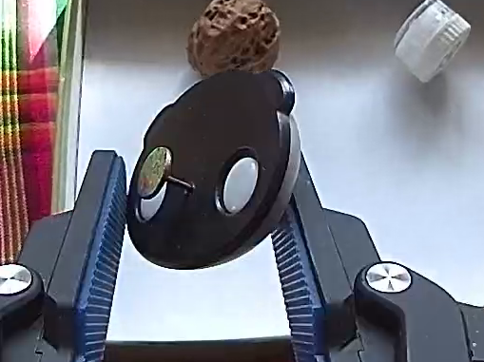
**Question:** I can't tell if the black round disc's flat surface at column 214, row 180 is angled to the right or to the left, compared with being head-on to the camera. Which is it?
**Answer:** To the left

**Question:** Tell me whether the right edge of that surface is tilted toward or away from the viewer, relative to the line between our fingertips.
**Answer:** Toward the viewer

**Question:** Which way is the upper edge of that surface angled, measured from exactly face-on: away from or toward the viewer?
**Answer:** Away from the viewer

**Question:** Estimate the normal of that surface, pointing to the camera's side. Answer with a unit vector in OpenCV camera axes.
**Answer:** x=-0.50, y=-0.33, z=-0.80

